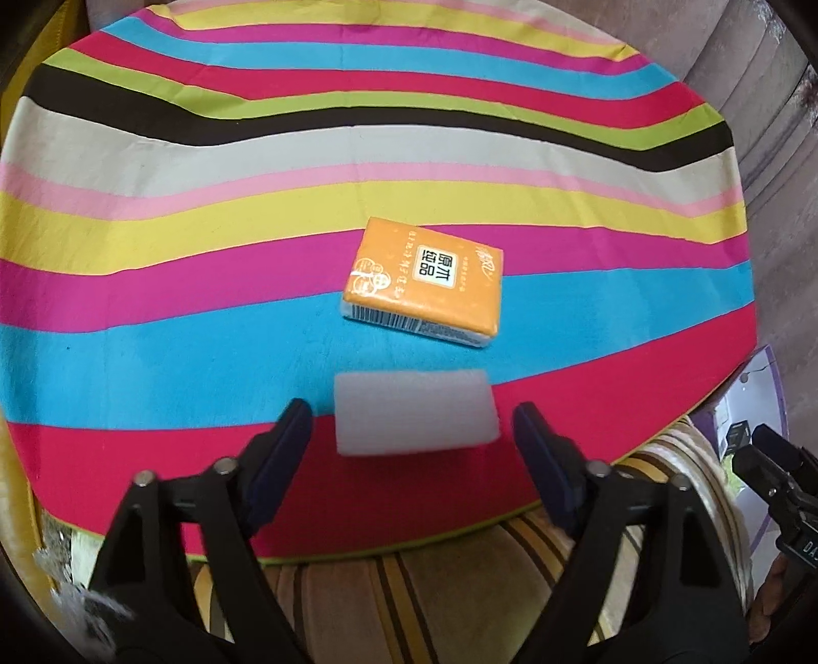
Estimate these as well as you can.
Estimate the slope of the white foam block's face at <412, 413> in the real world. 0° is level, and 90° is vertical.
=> 6 degrees
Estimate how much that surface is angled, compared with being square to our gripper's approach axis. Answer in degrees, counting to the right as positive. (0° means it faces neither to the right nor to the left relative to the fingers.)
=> 13
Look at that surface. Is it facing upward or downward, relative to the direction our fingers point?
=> Up
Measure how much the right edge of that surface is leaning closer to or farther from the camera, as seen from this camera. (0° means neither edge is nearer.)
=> Farther by 12 degrees
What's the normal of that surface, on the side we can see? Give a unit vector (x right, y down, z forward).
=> (0.20, -0.29, -0.94)
